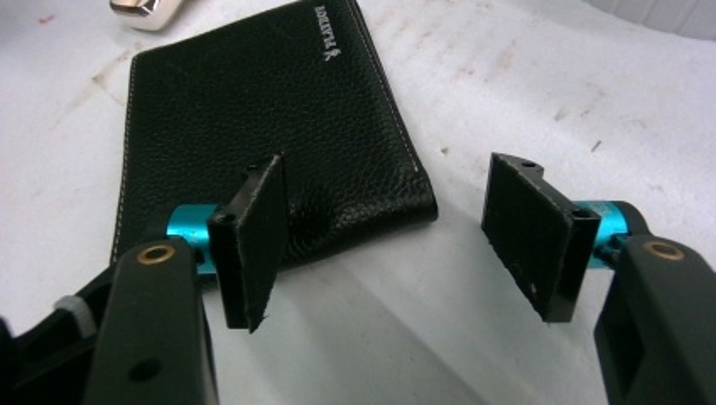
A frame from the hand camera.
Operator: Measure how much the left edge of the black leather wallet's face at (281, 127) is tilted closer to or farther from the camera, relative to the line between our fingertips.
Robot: 13 deg farther
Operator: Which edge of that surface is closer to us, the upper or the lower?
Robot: lower
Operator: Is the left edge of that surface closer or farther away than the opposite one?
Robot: farther away
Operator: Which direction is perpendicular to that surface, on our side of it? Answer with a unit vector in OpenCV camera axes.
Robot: (-0.22, -0.46, -0.86)
